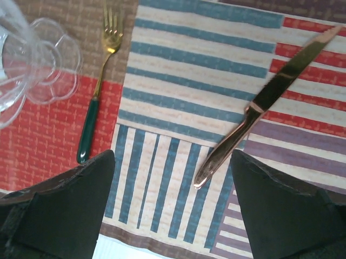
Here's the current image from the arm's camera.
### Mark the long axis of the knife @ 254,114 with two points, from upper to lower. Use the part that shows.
334,22 and 192,185

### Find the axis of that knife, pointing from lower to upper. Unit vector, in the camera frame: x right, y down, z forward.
x=0.60, y=-0.77, z=-0.23

